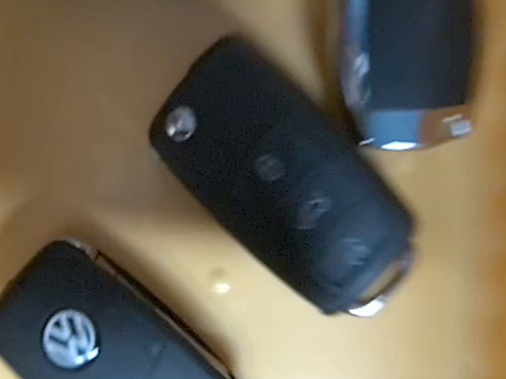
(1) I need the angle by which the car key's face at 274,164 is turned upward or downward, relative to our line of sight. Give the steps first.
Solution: Normal (right, down, forward): (0.12, 0.10, -0.99)
Result: down by 4°
